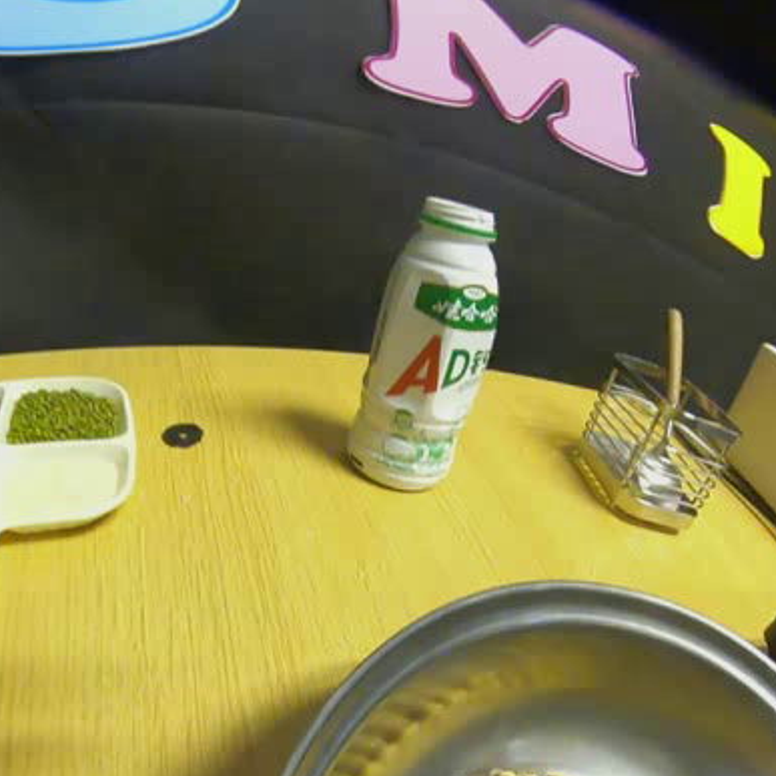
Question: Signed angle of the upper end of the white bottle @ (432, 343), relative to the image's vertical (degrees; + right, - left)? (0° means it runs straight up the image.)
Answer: 15

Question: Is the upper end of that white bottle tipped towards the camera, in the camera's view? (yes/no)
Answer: yes

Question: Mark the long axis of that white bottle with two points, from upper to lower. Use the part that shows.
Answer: (462, 204) and (388, 486)

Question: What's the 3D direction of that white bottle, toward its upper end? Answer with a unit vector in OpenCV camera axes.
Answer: x=0.25, y=-0.92, z=-0.31

